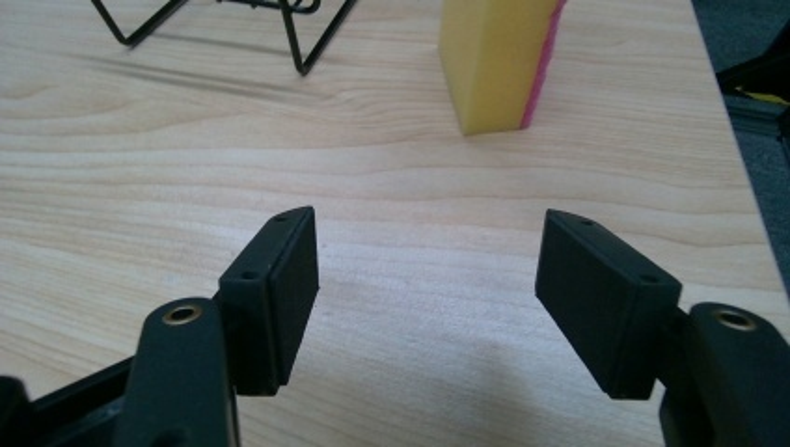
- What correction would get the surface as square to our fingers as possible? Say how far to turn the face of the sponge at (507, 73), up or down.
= Turn it 38 degrees up.
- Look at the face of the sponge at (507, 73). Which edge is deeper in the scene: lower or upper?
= Lower.
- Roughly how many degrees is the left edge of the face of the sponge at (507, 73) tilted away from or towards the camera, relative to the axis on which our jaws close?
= 5 degrees towards.
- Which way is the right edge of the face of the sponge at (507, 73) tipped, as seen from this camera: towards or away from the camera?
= Away.
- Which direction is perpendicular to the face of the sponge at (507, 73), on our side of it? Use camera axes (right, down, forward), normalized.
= x=0.08, y=0.83, z=-0.56
